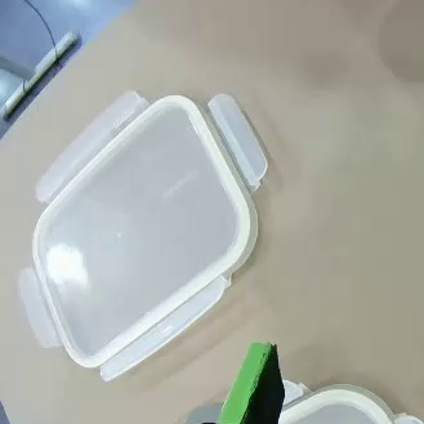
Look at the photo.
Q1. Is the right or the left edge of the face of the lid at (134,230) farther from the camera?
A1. left

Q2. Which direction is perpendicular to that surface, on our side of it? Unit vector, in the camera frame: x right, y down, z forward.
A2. [-0.51, -0.13, -0.85]

